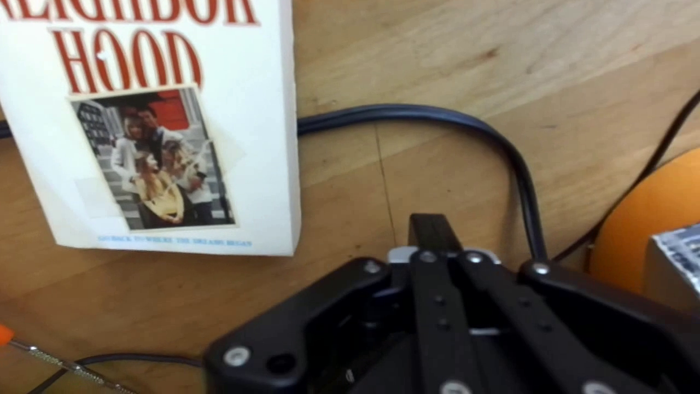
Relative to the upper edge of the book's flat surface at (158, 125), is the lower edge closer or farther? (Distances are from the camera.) farther
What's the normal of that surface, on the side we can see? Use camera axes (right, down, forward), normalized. [-0.03, 0.49, -0.87]
